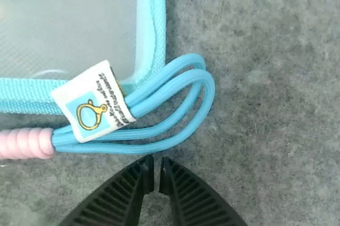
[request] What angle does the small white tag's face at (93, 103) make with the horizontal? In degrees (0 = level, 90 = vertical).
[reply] 23°
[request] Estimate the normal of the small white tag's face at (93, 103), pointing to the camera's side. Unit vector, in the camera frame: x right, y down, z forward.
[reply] [-0.06, 0.21, -0.97]
